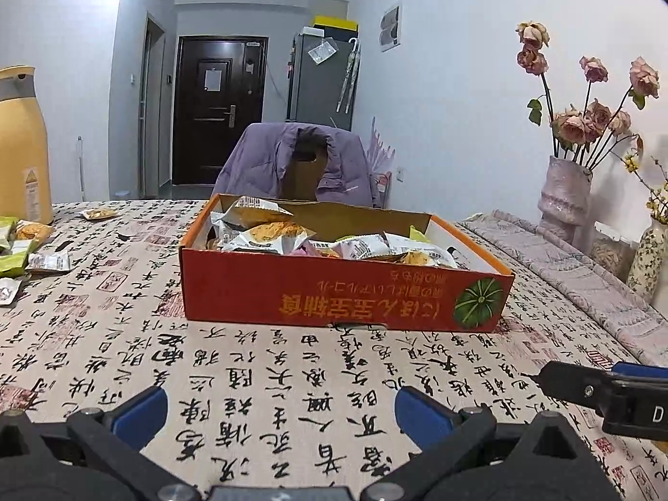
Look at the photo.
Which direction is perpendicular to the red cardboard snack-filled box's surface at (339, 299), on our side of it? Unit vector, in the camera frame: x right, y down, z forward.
x=0.16, y=0.40, z=-0.90
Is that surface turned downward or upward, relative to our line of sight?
Down.
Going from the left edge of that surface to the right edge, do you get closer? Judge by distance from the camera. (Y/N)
N
